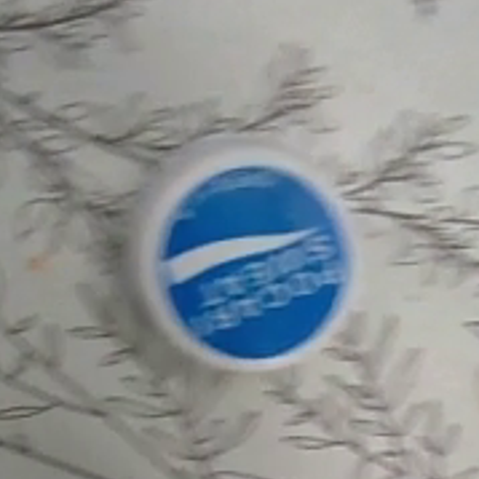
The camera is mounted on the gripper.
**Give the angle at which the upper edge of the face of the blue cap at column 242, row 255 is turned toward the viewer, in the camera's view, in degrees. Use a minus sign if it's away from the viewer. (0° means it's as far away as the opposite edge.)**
9

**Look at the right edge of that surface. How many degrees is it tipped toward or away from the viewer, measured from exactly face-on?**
Away from the viewer by 8°.

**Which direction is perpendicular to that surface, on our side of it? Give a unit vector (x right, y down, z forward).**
x=0.13, y=0.15, z=-0.98

